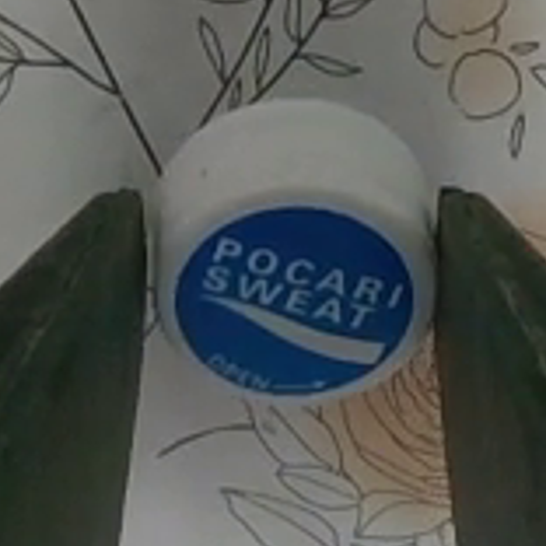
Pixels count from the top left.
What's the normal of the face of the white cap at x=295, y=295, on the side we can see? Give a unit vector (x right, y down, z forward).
[0.06, 0.44, -0.90]
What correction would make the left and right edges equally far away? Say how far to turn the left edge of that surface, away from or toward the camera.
Turn it 5° away from the camera.
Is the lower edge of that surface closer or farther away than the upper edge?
Farther away.
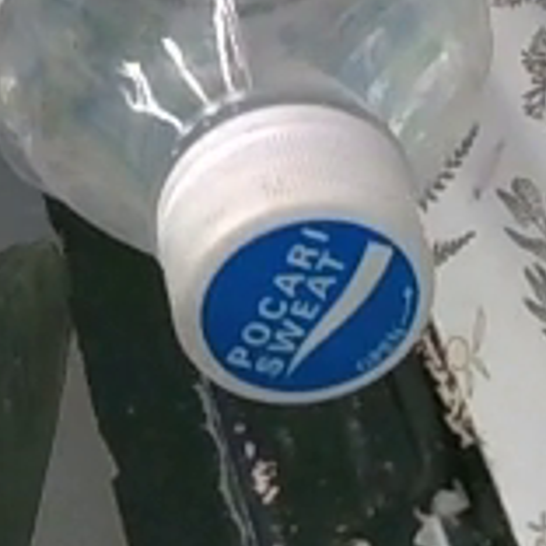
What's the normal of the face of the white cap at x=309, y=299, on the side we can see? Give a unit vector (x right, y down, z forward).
[0.10, 0.56, -0.82]
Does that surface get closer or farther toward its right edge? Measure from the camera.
Farther.
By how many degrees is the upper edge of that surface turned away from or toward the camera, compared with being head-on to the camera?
36° toward.
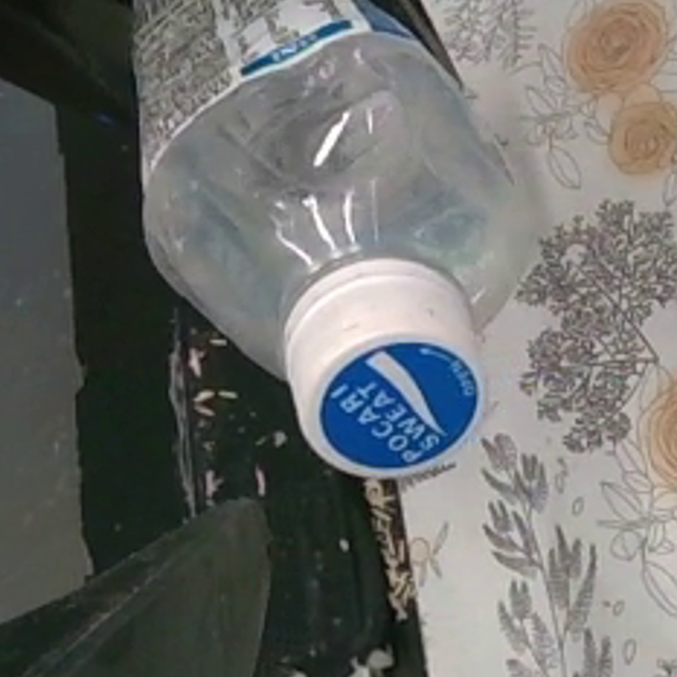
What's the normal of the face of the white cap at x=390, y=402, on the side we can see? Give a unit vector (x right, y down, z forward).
[0.11, 0.54, -0.83]
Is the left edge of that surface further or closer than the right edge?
Closer.
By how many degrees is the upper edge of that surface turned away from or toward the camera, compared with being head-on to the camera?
37° toward.
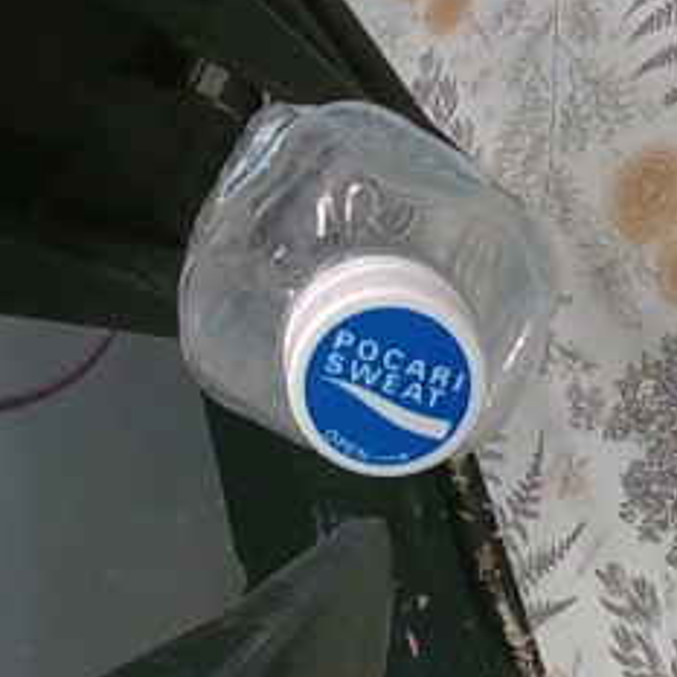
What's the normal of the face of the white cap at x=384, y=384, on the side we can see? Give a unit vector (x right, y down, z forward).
[0.01, 0.23, -0.97]
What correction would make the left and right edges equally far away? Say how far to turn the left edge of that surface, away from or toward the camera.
Turn it 3° away from the camera.
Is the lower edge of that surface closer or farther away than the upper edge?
Farther away.
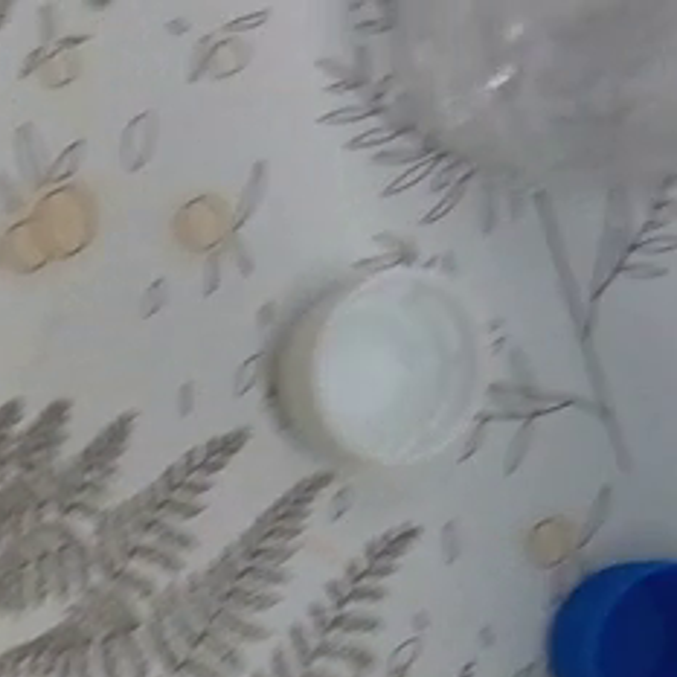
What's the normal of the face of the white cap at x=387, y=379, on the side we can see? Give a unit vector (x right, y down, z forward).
[0.53, -0.18, -0.83]
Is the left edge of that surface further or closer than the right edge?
Closer.
